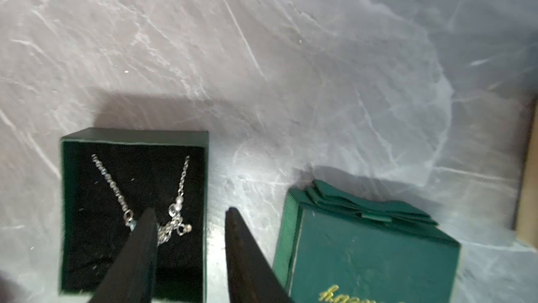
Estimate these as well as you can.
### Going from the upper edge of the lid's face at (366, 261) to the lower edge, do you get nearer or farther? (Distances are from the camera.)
farther

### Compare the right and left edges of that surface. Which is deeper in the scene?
right

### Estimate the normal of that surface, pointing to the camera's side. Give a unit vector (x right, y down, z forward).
(0.22, 0.27, -0.94)

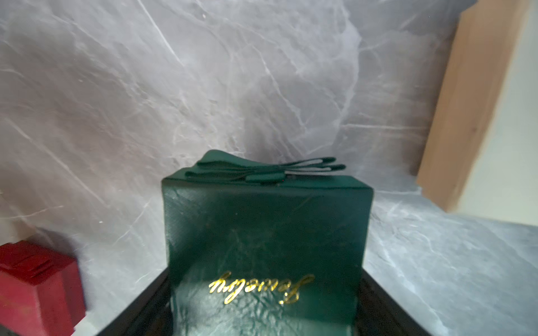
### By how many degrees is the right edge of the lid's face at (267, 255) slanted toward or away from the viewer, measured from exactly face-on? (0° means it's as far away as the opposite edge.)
0°

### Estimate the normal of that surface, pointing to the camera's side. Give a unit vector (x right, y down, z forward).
(0.00, 0.16, -0.99)

